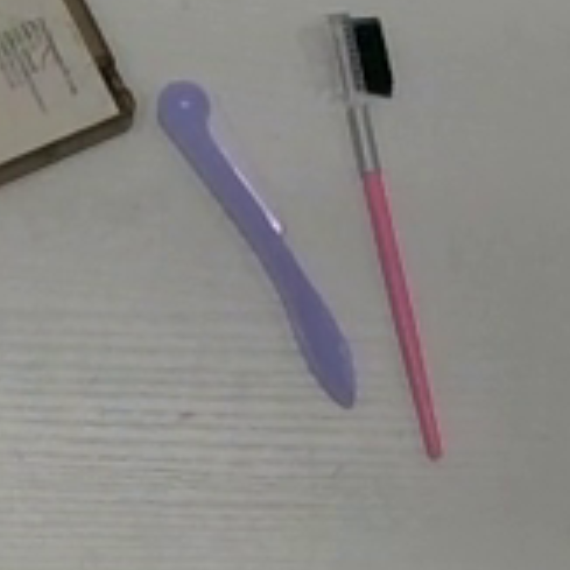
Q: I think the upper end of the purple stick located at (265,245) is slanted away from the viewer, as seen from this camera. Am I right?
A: yes
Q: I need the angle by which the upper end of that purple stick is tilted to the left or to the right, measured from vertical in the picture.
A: 31 degrees to the left
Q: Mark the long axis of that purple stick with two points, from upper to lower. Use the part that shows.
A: (168,85) and (361,401)
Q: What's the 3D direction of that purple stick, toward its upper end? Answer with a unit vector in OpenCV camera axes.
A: (-0.52, -0.84, 0.15)
